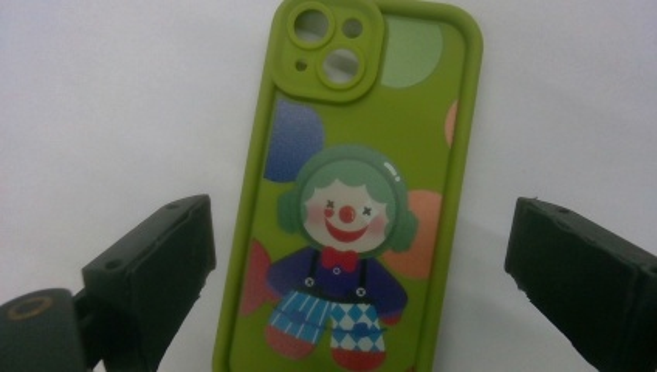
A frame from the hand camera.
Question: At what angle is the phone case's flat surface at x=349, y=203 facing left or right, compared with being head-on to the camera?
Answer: Left by 1 deg

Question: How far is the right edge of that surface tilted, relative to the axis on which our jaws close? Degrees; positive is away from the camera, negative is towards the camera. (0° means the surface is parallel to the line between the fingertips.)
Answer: -5

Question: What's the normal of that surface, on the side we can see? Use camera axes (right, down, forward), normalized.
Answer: [-0.08, -0.02, -1.00]

